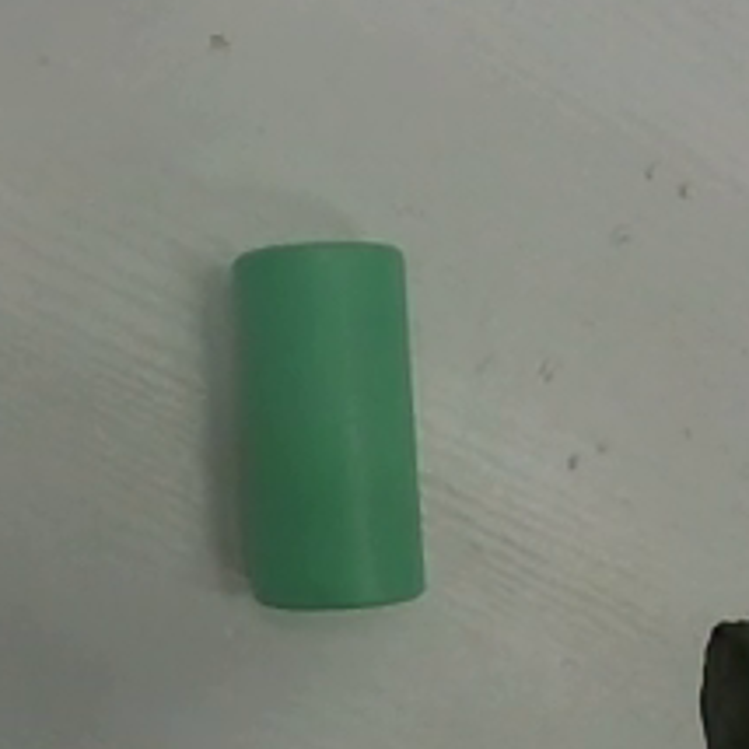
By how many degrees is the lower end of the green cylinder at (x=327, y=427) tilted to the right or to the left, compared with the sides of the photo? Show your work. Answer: Ends: lower (x=345, y=608); upper (x=309, y=243)
Result: Right by 6°
